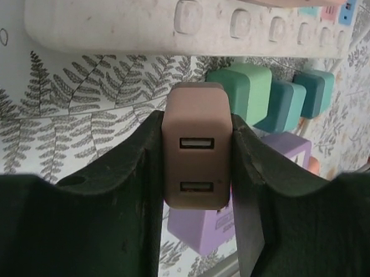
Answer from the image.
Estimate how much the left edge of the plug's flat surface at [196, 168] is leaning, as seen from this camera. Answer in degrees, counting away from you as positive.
4

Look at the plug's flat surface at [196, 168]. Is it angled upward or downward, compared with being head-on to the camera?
Down

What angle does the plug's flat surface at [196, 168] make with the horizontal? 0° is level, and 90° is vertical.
51 degrees

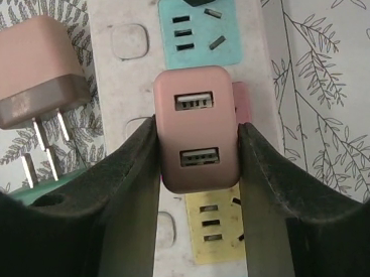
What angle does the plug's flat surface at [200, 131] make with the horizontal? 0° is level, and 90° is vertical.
4 degrees

